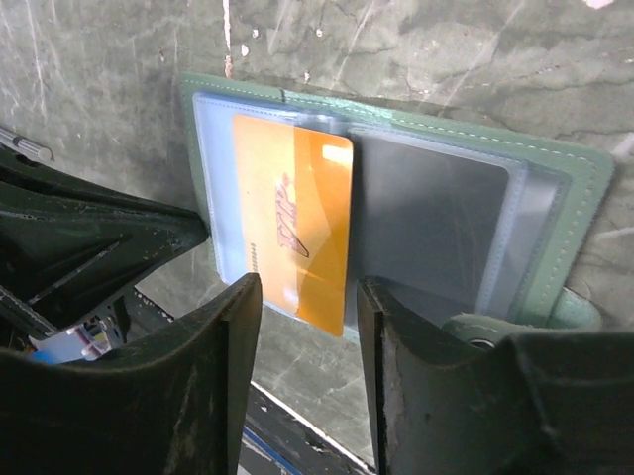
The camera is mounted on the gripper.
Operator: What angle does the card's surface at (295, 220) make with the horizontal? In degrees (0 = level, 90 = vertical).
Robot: 2 degrees
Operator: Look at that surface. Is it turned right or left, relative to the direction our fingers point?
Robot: left
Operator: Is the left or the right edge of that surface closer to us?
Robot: right
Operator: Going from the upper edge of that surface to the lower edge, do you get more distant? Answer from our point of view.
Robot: yes
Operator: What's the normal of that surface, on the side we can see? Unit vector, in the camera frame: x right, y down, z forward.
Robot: (-0.61, 0.38, -0.70)
